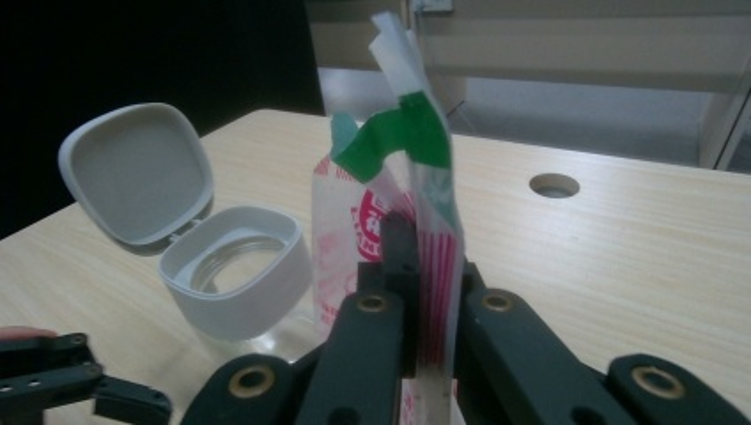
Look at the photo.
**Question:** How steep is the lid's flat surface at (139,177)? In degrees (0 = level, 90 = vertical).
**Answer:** 88 deg

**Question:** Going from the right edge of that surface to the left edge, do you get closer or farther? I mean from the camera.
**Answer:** Closer

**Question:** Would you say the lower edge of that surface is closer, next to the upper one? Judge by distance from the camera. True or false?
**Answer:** False

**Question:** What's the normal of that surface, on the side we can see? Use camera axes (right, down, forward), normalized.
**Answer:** x=0.89, y=0.20, z=-0.41

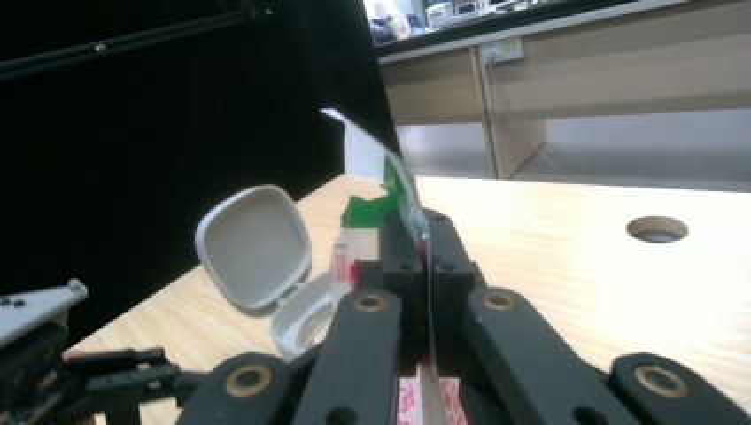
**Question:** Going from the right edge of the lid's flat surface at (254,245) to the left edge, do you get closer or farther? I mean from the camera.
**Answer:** Closer

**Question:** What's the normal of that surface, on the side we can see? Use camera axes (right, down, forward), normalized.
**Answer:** x=0.79, y=0.07, z=-0.61

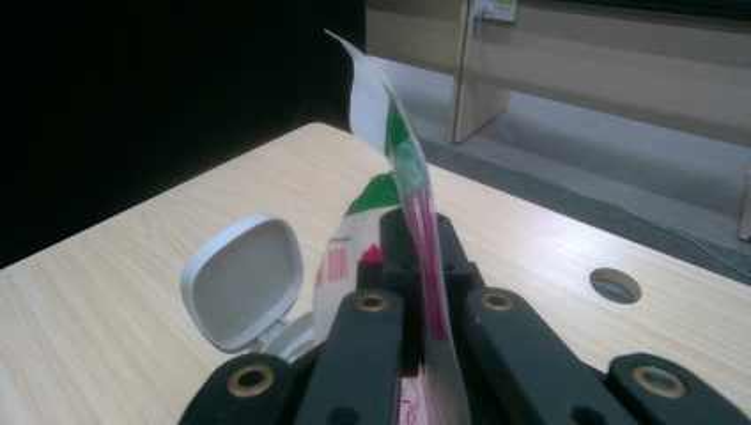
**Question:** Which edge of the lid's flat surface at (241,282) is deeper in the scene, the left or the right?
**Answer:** Right

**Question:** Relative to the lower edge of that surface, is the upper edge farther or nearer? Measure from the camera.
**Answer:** Nearer

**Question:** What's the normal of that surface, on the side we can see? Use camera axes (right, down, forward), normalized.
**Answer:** x=0.83, y=0.36, z=-0.43

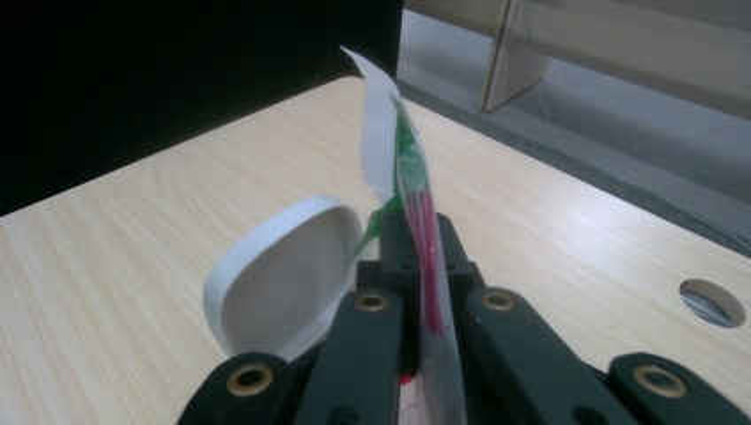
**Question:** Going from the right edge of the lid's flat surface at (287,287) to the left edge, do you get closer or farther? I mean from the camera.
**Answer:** Closer

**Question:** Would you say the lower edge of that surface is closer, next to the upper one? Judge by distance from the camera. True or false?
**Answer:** False

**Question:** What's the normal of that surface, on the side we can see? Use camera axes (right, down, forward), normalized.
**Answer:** x=0.78, y=0.48, z=-0.39

